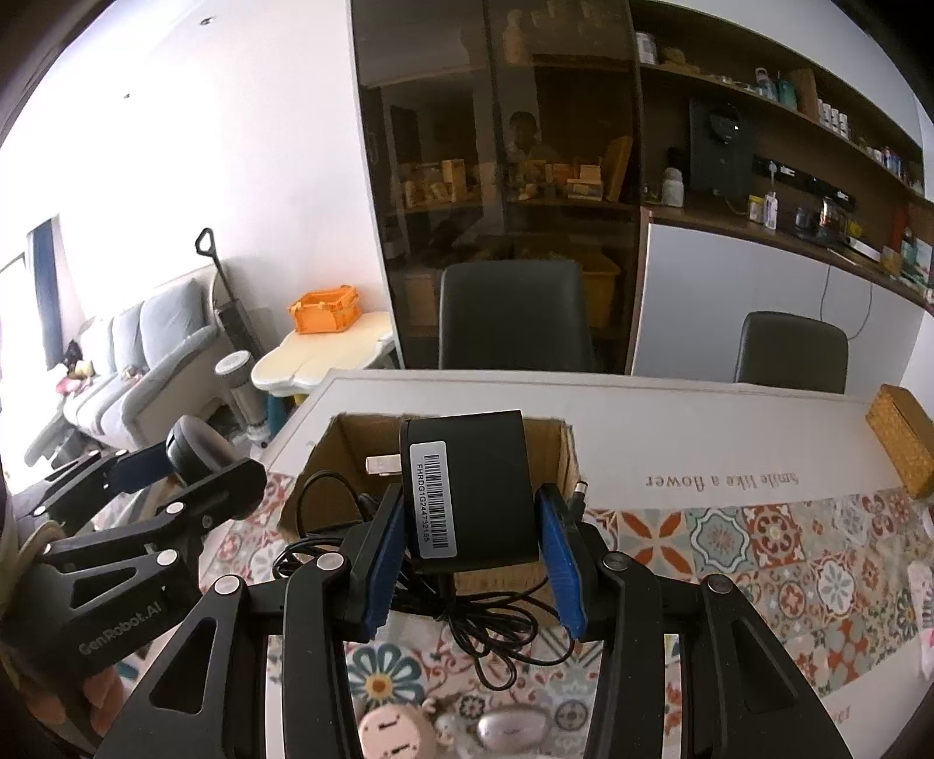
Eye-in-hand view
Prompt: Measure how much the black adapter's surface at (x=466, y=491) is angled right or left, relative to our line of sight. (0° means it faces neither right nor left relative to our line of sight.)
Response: 7 deg left

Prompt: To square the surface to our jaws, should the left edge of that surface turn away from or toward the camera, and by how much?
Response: turn it 6 deg toward the camera

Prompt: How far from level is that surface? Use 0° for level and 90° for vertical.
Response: 27 deg

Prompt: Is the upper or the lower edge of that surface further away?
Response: upper

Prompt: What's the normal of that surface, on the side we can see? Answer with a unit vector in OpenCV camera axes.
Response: x=-0.11, y=-0.48, z=-0.87

